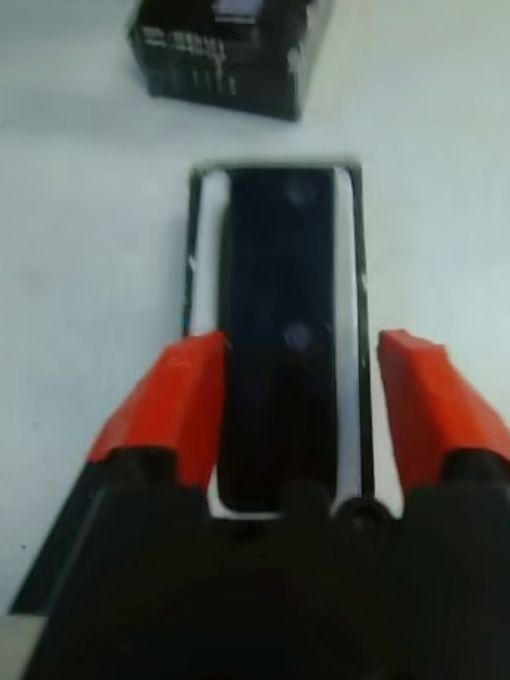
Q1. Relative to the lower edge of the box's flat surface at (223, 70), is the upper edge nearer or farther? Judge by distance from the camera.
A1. Nearer

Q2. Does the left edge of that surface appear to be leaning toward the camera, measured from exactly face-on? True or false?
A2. False

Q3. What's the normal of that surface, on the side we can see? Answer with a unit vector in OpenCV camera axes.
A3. (-0.27, 0.91, -0.32)

